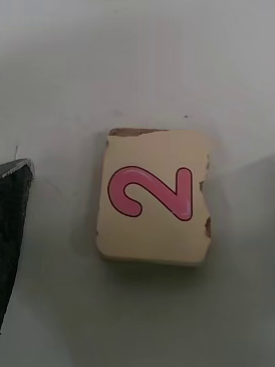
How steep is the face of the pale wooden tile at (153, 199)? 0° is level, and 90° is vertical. 1 degree.
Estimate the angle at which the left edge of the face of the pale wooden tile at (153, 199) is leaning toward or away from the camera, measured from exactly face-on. Toward by 5 degrees.
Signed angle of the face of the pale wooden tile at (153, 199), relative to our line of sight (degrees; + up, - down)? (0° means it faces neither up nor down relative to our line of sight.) 21
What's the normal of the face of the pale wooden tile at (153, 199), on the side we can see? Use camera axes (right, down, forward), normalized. (0.04, -0.40, -0.92)
